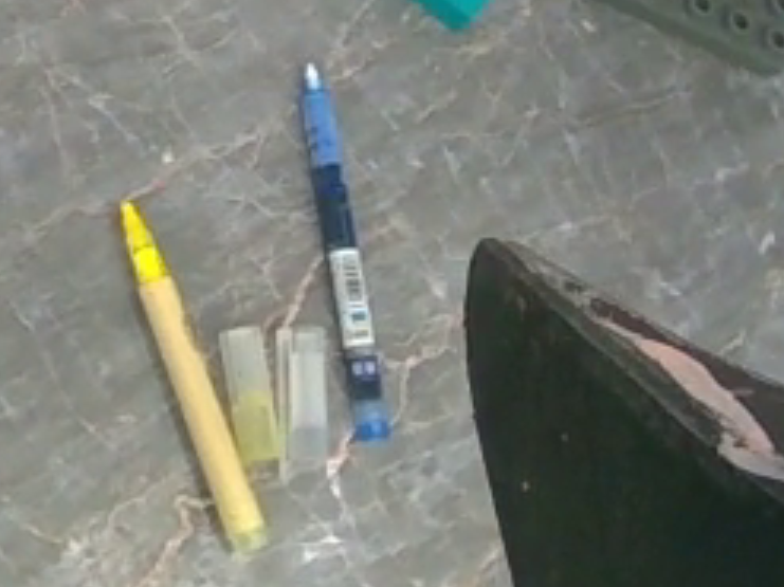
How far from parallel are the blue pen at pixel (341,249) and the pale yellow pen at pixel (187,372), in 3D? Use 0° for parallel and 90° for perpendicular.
13°
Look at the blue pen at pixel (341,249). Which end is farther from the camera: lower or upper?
upper
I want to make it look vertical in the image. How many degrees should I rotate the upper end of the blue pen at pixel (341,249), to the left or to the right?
turn it right by 10°
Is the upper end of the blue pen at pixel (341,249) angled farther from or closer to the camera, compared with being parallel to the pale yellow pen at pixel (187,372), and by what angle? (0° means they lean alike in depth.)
farther by 4°
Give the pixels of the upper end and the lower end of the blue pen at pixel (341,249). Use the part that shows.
(308,65) and (375,440)
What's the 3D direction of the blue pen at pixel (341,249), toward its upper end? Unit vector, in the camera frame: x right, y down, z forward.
x=-0.17, y=-0.97, z=0.17
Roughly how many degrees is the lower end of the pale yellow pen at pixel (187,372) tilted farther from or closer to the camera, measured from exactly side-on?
closer by 5°
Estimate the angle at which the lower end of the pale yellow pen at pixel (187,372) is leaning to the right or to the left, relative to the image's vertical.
right by 20°
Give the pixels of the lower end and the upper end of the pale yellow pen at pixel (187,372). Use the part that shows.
(254,551) and (124,201)
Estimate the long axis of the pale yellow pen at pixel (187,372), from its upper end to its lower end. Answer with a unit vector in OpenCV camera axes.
x=0.38, y=0.92, z=-0.09
